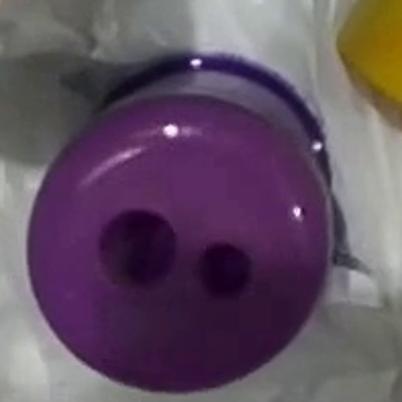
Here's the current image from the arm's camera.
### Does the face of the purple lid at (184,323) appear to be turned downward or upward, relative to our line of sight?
Down.

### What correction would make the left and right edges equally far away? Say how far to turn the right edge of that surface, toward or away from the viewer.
Turn it away from the viewer by 1 degree.

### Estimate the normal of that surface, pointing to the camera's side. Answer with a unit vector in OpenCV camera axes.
x=-0.01, y=0.18, z=-0.98

